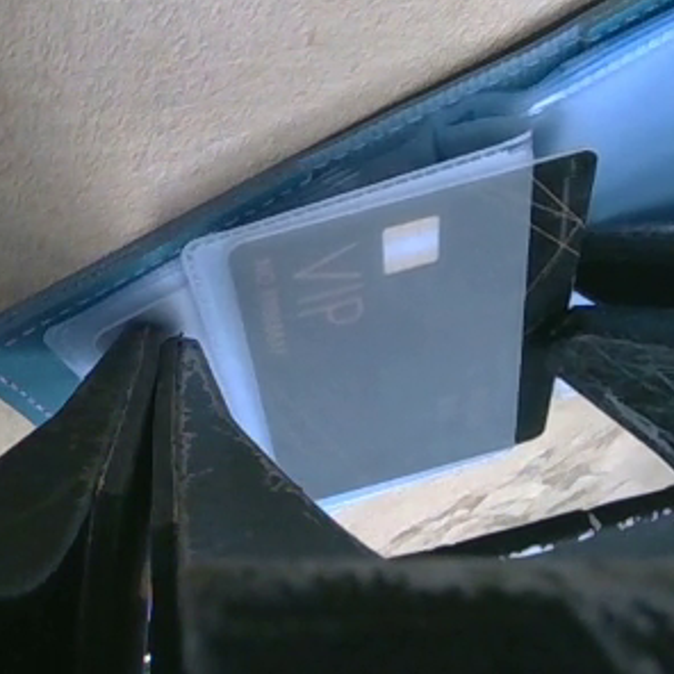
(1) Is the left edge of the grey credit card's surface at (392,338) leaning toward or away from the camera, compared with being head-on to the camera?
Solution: Toward the camera.
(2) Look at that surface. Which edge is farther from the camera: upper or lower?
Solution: The lower edge.
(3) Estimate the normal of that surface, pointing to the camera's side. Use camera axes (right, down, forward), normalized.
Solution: x=0.28, y=0.75, z=-0.60
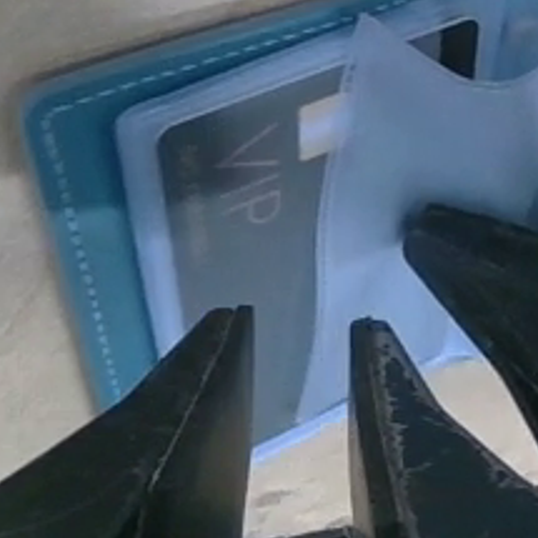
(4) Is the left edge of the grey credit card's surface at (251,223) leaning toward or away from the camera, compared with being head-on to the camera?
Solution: Toward the camera.
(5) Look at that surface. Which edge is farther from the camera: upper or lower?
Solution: The lower edge.
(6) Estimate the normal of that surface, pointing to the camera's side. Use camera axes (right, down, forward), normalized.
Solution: x=0.41, y=0.66, z=-0.63
